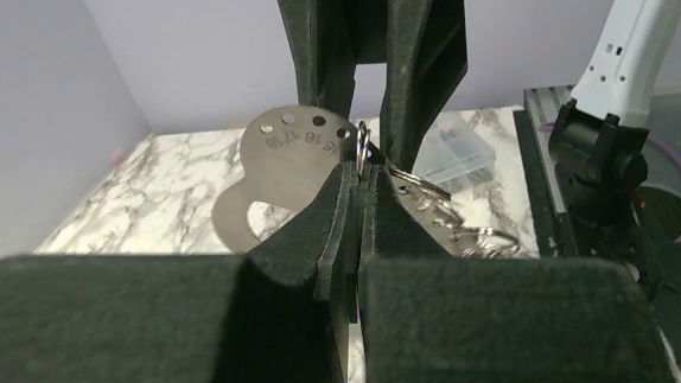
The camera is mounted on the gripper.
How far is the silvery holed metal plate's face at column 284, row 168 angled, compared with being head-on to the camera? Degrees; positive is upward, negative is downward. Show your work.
Normal (right, down, forward): x=-0.18, y=0.42, z=-0.89
Result: -23
